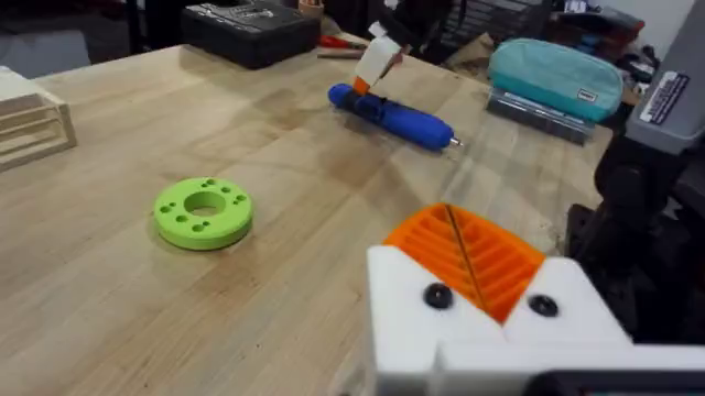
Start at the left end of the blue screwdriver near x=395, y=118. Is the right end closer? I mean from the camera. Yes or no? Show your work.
Ends: right x=461, y=145; left x=329, y=91
Axis, left to right (right, down, forward): [0.84, 0.43, -0.34]
Result: yes
